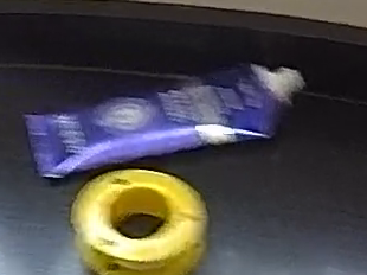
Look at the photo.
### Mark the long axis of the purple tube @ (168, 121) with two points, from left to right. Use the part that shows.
(31, 154) and (305, 92)

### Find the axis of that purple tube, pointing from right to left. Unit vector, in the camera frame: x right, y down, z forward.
(-0.95, 0.23, -0.20)

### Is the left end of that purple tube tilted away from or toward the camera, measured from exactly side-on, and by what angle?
11° toward the camera

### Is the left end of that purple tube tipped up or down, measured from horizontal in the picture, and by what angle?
13° down

